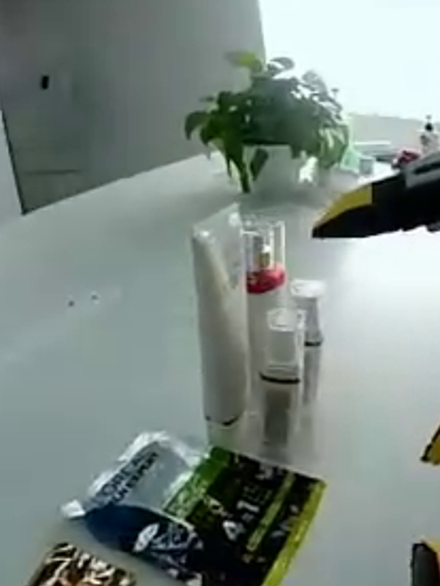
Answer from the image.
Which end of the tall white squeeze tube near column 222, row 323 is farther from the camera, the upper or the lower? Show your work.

Ends: upper column 214, row 207; lower column 226, row 440
Axis, lower to upper (right, down, forward): (-0.05, -0.91, -0.42)
Result: Lower.

